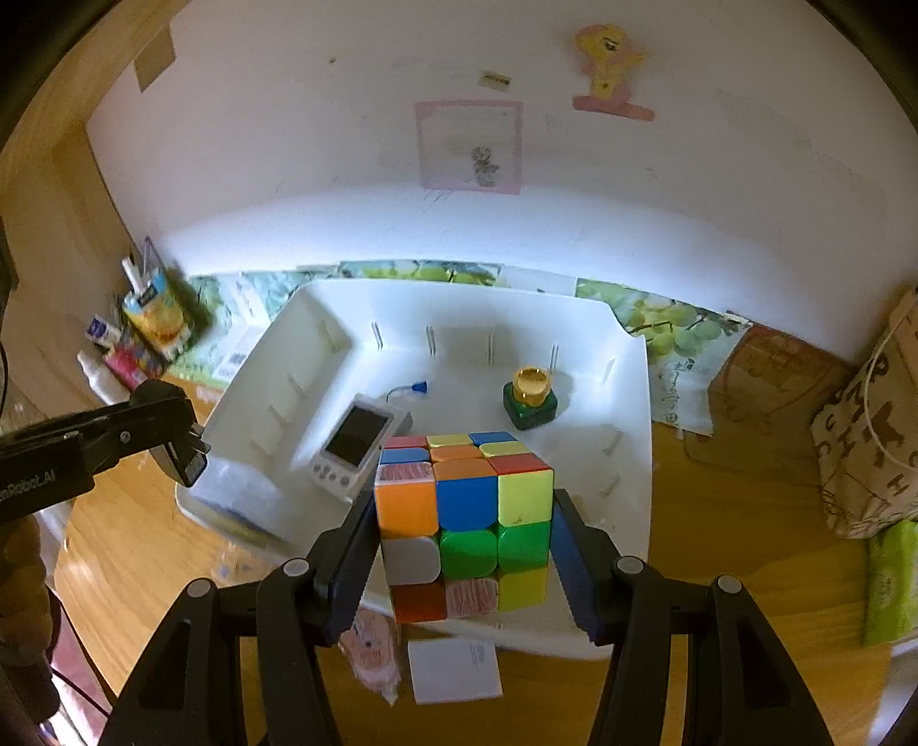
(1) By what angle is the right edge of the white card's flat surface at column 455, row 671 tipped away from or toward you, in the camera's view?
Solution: 7° toward me
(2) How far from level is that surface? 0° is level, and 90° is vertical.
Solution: 0°
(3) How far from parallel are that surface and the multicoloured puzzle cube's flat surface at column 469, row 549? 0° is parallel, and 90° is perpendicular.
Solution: 42°
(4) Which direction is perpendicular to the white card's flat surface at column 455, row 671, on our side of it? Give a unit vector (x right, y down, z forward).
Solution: [-0.11, -0.63, -0.77]
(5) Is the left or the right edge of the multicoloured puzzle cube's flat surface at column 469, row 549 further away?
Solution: The right edge
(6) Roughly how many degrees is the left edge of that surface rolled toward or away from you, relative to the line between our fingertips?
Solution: 8° toward me
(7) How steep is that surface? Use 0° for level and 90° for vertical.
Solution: 42°
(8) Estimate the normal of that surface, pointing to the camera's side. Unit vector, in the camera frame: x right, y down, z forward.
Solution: [0.12, 0.01, -0.99]
